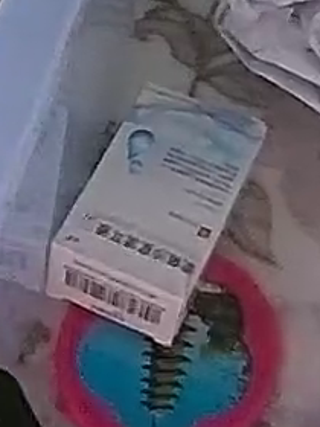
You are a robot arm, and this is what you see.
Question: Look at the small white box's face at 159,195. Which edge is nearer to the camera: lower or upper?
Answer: lower

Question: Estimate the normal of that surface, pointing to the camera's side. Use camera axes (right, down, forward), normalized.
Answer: x=0.08, y=-0.52, z=-0.85

